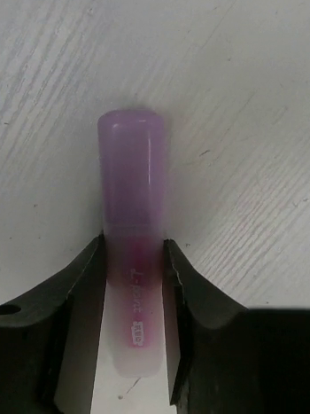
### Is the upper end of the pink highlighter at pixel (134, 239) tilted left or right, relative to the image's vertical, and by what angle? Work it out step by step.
Ends: upper (132, 110); lower (136, 376)
Result: Left by 1 degree

